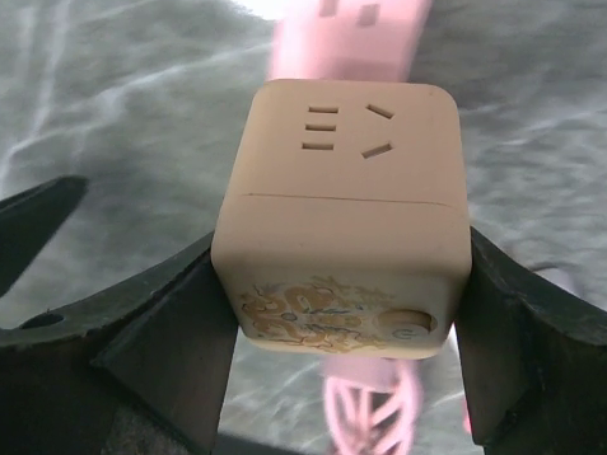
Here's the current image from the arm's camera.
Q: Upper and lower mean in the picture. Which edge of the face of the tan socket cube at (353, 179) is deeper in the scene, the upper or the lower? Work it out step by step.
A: Normal (right, down, forward): [-0.07, -0.56, -0.82]
Result: Upper.
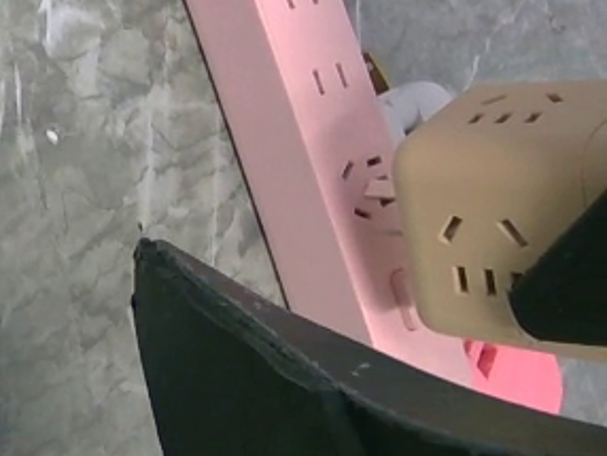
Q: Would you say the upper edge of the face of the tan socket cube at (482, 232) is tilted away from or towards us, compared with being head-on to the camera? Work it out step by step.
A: Normal (right, down, forward): [-0.53, 0.37, -0.77]
Result: Towards.
